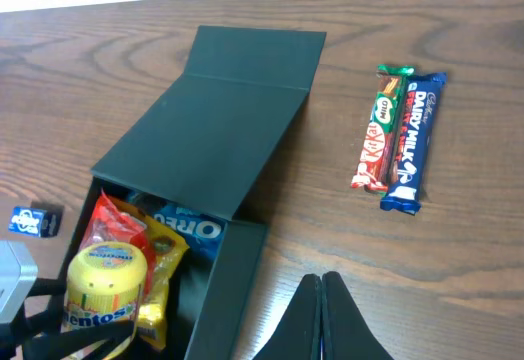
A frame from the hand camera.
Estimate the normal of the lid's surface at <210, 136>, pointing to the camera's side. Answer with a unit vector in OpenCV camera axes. x=-0.30, y=-0.58, z=-0.75
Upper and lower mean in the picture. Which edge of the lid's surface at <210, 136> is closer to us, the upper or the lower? The lower edge.
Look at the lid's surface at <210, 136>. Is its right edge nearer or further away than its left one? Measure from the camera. Nearer.
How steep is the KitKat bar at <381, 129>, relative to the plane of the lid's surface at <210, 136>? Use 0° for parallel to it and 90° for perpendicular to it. 26 degrees.
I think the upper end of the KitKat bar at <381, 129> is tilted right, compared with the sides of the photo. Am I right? Yes.
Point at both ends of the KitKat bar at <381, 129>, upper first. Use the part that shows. <395, 64> and <368, 191>
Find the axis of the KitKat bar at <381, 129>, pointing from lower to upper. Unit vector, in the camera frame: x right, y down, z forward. x=0.24, y=-0.97, z=0.06
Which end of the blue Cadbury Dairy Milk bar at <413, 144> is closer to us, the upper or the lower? The lower end.
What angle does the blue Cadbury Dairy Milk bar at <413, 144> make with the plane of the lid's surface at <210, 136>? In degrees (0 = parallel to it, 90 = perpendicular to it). 25 degrees.
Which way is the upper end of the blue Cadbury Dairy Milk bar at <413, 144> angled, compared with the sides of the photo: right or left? Right.
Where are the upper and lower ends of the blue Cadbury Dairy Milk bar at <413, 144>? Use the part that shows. <427, 71> and <400, 213>
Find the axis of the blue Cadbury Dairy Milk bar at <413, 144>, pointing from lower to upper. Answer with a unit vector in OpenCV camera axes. x=0.24, y=-0.97, z=0.09
